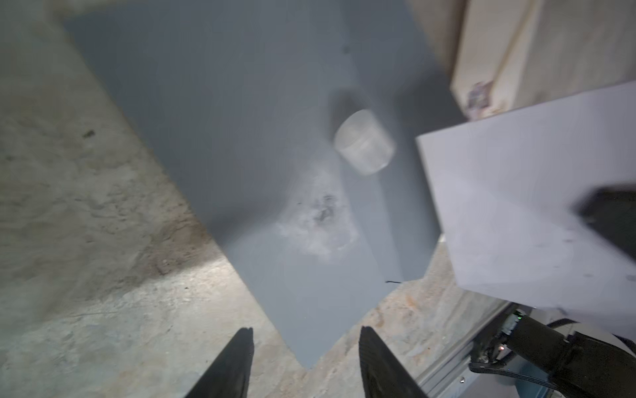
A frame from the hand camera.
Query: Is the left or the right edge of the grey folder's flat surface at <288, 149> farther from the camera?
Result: right
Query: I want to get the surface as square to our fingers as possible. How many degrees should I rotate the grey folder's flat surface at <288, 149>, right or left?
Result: turn it 27 deg left
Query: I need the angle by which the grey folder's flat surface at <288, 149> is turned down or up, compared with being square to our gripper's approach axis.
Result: 7 deg up
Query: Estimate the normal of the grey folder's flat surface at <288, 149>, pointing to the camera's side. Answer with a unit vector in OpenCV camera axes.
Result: x=0.50, y=0.25, z=-0.83
